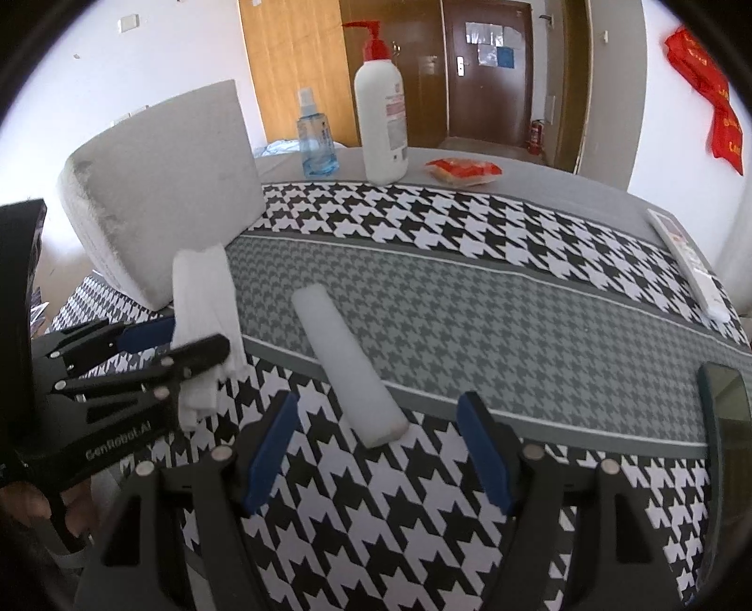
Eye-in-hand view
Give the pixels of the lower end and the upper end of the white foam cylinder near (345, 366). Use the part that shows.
(389, 443) and (304, 286)
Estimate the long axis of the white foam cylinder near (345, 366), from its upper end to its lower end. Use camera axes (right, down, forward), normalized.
[0.45, 0.60, -0.66]
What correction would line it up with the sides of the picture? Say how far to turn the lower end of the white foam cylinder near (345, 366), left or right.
Turn it left by 28 deg.
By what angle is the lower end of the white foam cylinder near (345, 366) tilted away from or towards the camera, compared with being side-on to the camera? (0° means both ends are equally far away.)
Towards by 39 deg.
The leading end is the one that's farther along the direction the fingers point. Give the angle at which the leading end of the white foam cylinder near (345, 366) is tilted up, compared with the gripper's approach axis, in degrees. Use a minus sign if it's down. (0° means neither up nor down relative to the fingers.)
30
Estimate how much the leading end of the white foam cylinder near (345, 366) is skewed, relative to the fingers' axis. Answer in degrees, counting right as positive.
-30
